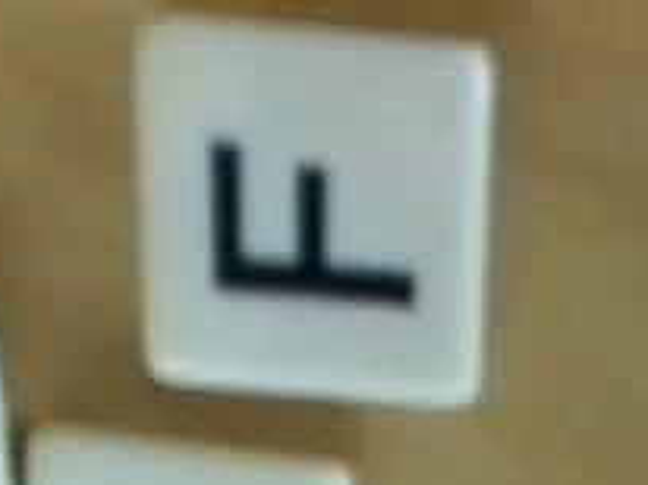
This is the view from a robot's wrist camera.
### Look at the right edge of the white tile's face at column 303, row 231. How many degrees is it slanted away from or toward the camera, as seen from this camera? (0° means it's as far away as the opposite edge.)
toward the camera by 5°

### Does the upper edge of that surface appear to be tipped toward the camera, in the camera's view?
yes

